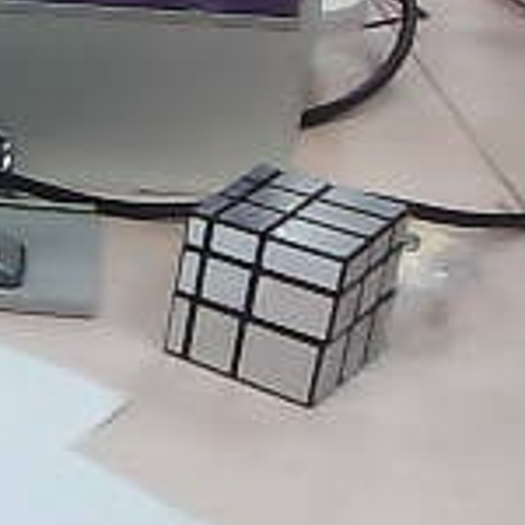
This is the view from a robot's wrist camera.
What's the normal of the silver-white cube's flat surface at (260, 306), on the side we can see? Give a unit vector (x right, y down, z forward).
(-0.44, 0.29, -0.85)
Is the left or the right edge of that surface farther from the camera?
The left edge
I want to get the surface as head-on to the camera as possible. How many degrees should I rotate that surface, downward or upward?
Turn it upward by 20 degrees
